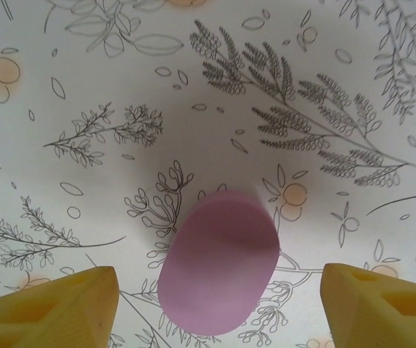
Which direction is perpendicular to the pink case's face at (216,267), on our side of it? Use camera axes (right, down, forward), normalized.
[-0.04, 0.18, -0.98]
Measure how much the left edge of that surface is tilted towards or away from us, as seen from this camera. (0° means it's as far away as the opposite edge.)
0 degrees
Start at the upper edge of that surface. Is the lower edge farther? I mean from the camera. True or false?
true
